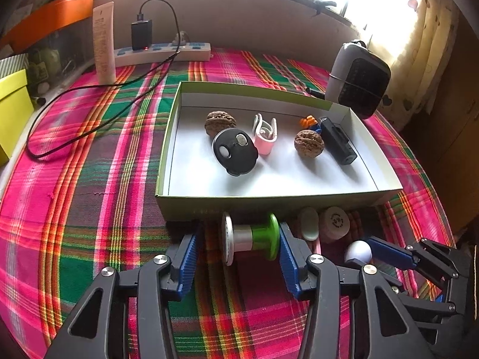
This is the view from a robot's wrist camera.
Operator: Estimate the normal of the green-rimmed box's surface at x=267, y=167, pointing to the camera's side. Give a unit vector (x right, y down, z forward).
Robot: x=0.19, y=-0.56, z=-0.81
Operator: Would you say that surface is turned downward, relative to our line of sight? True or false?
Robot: False
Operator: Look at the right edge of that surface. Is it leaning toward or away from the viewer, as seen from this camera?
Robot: Away
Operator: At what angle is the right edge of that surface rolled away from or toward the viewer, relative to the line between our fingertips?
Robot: 10 degrees away
